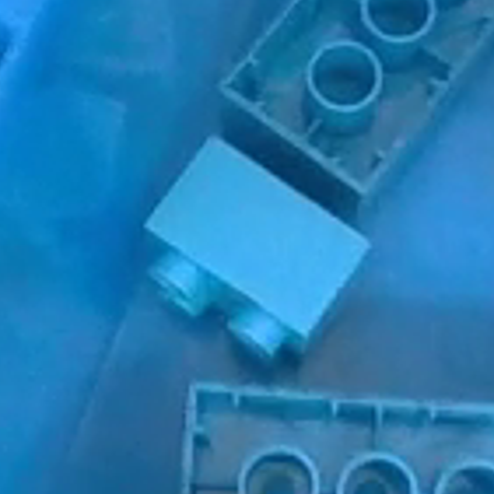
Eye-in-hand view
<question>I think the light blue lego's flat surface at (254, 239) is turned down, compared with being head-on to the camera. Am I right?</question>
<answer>No.</answer>
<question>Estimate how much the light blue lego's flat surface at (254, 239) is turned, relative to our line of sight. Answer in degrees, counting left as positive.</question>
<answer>0</answer>
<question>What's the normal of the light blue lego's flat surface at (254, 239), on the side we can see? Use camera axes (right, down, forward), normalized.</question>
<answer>(-0.01, -0.21, -0.98)</answer>
